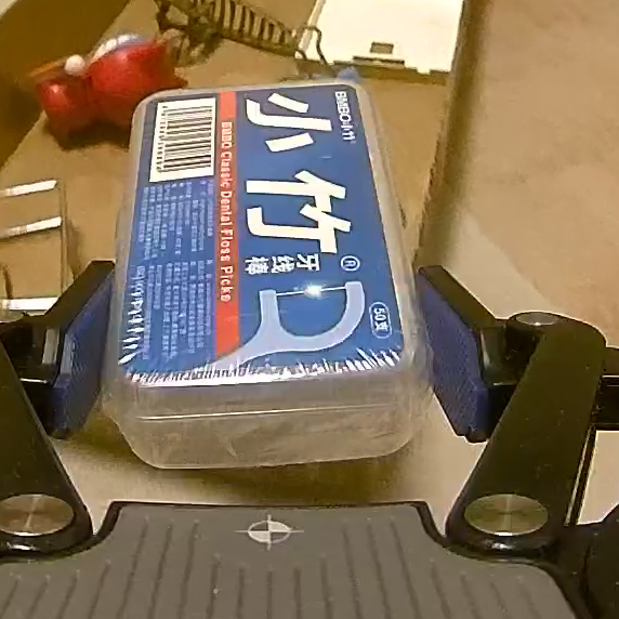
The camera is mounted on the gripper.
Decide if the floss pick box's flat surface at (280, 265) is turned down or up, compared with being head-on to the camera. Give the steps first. Normal (right, down, forward): (-0.02, -0.60, -0.80)
Result: up
